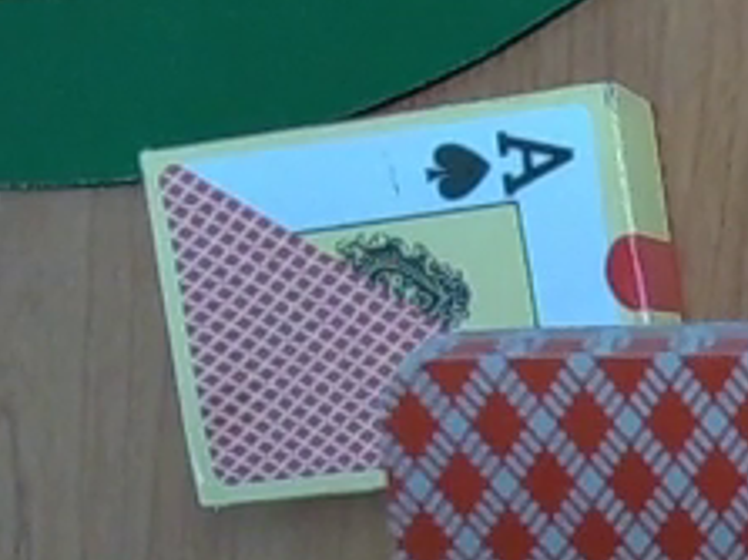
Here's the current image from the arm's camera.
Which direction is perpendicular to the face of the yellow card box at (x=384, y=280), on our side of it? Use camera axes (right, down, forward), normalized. x=-0.56, y=-0.05, z=-0.82
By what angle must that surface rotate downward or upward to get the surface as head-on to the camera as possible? turn it 3° down
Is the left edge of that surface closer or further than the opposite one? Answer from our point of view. further
